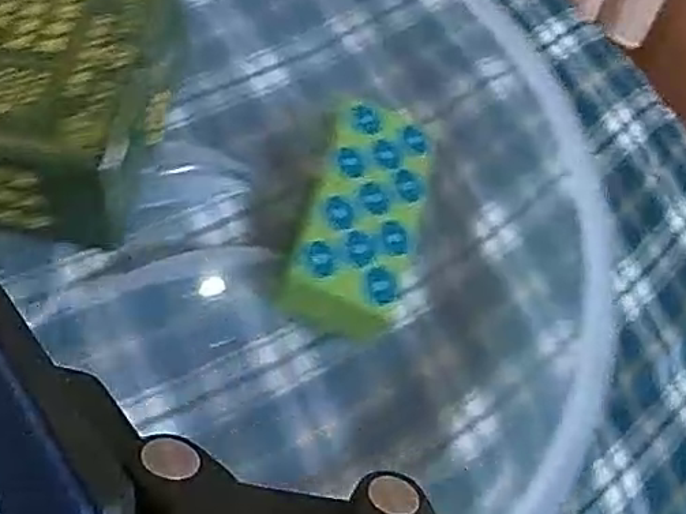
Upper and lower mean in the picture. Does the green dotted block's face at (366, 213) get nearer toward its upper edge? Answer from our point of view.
No.
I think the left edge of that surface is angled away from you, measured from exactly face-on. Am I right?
No.
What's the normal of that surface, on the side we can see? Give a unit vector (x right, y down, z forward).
[0.32, -0.51, -0.80]
